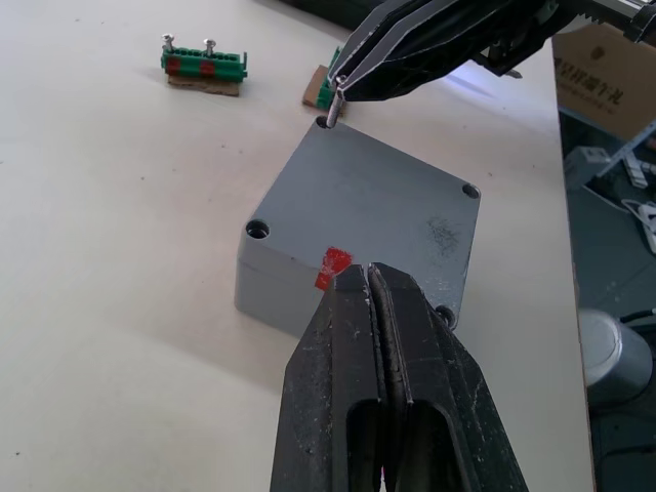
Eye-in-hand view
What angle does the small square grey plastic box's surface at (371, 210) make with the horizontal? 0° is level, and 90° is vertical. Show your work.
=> Normal (right, down, forward): x=0.26, y=-0.53, z=-0.81
Up: x=0.27, y=-0.53, z=-0.80
Result: 1°
